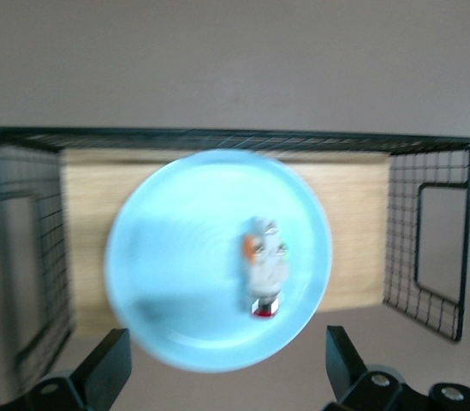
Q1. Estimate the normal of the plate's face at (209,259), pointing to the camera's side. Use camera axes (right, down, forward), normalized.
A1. [0.15, 0.14, -0.98]

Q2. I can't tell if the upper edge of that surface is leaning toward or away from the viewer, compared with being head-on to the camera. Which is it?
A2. Toward

